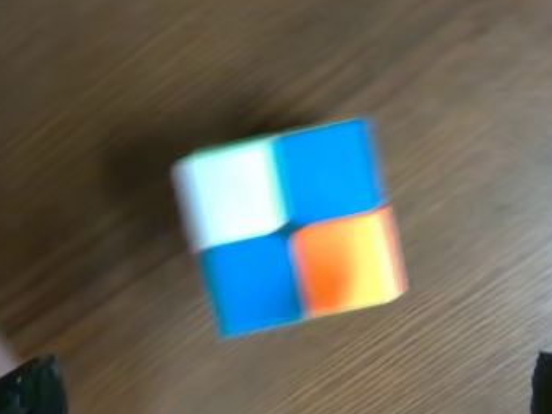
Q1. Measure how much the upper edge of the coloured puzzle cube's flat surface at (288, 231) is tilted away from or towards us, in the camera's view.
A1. towards by 7 deg

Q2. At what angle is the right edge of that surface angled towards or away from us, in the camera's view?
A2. towards by 3 deg

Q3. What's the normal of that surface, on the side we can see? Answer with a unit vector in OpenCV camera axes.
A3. (-0.08, 0.08, -0.99)

